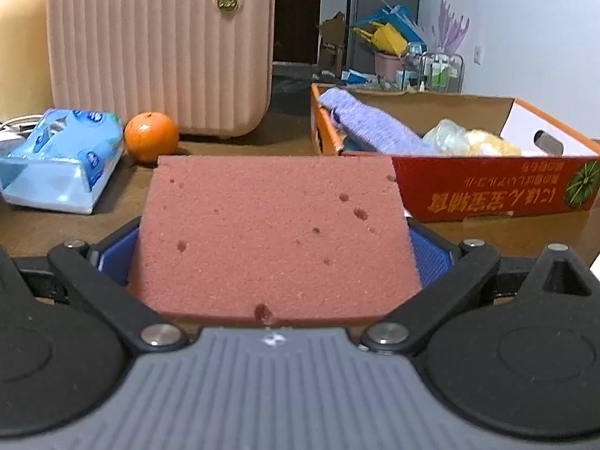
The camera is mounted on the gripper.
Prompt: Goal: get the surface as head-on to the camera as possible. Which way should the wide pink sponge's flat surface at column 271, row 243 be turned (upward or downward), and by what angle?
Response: Turn it down by 32 degrees

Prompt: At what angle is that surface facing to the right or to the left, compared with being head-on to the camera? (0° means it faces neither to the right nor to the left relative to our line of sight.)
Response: 0 degrees

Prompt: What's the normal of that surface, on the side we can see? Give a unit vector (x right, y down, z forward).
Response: (0.06, -0.57, -0.82)

